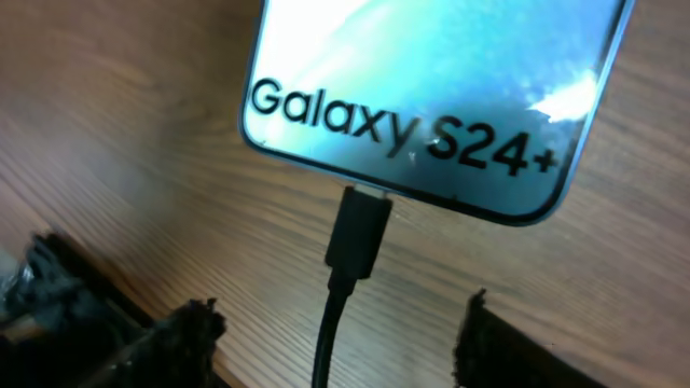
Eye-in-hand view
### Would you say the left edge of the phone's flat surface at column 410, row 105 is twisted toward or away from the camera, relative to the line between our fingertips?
Away from the camera.

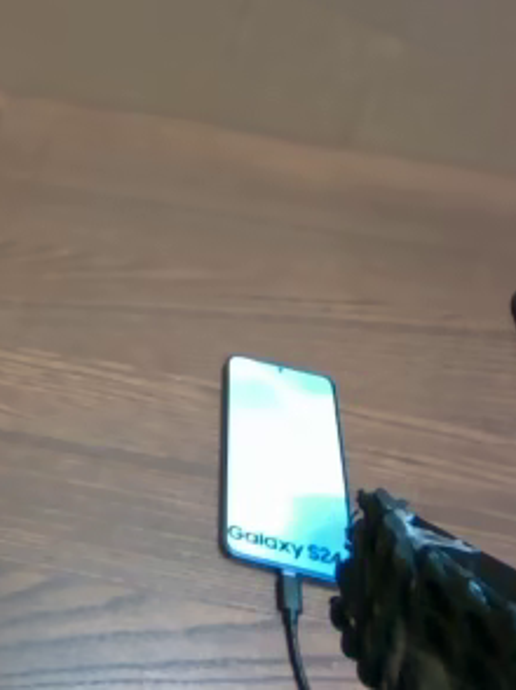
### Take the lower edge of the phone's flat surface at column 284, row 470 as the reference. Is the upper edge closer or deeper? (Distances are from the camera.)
Deeper.

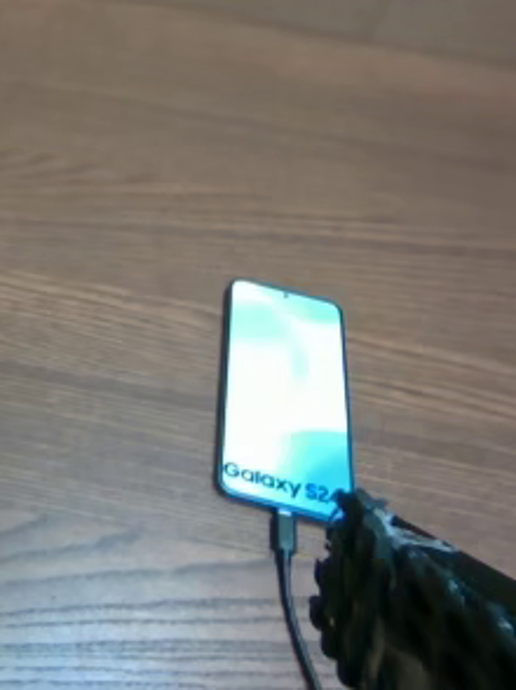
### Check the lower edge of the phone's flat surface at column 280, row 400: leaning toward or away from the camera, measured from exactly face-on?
Toward the camera.

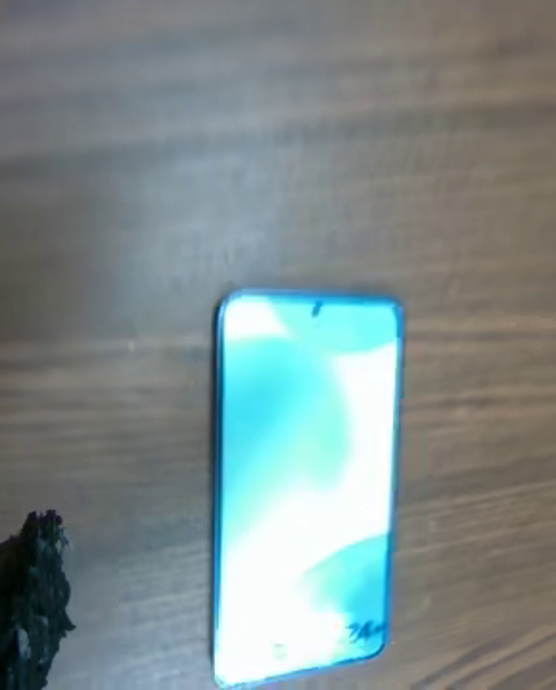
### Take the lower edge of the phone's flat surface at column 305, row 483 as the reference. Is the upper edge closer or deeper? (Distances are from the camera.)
Closer.

